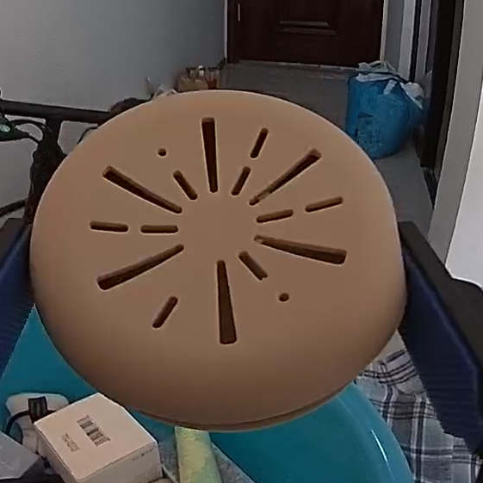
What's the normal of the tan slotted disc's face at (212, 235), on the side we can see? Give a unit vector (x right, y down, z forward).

(-0.07, -0.48, -0.87)

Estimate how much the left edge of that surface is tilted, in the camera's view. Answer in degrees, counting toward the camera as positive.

-8

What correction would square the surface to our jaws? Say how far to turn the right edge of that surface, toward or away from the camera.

Turn it 8 degrees away from the camera.

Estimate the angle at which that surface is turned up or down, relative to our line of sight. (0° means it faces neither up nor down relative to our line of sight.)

30 degrees up.

